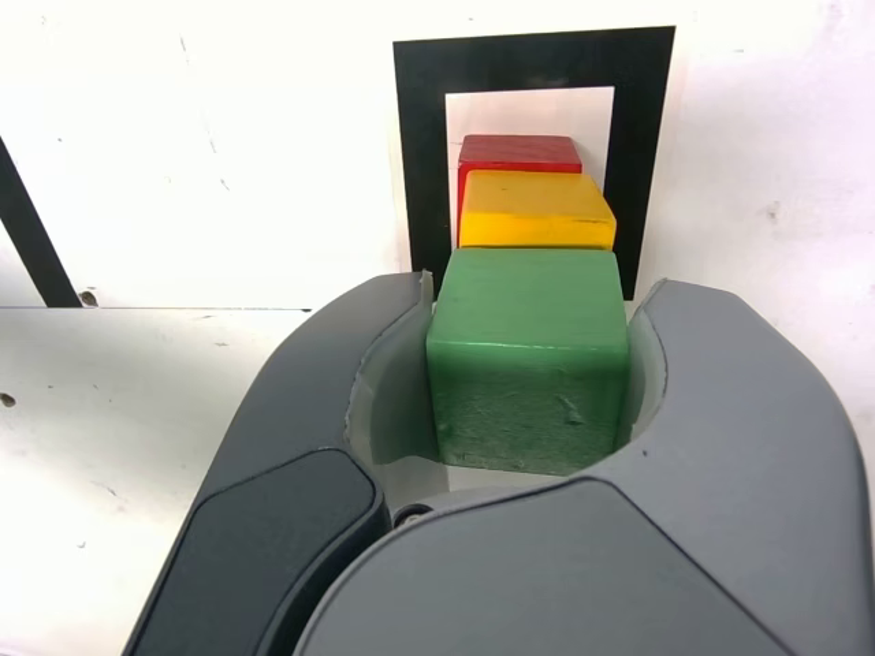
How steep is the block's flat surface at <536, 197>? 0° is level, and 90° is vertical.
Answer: 89°
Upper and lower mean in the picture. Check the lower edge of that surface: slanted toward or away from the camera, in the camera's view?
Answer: Toward the camera
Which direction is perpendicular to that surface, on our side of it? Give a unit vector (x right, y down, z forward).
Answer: x=0.00, y=-0.83, z=-0.55
